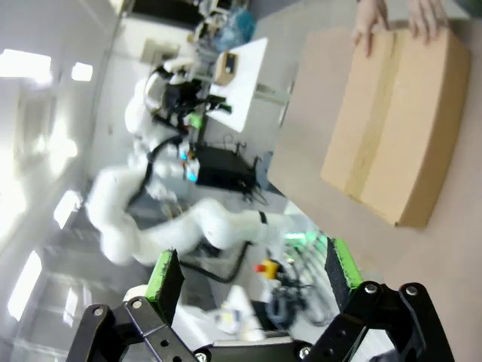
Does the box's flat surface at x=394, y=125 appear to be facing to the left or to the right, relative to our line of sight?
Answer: to the left
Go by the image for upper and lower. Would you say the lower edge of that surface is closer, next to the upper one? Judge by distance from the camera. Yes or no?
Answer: yes
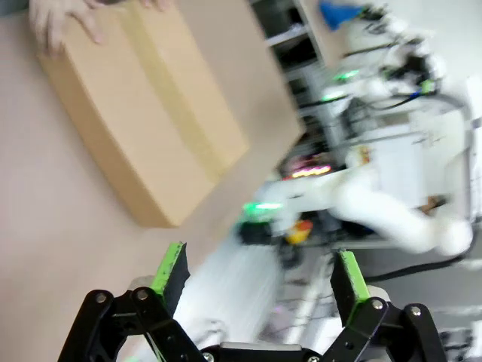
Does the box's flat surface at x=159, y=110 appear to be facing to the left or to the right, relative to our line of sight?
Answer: to the right
